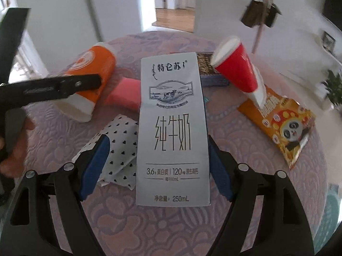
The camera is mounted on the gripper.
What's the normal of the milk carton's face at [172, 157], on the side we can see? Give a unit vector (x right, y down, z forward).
[-0.12, -0.24, -0.96]
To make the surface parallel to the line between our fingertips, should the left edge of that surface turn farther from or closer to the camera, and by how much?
turn it closer to the camera by 12°
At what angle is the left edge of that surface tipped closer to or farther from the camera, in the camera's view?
farther from the camera by 6°
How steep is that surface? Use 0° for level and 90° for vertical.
14°
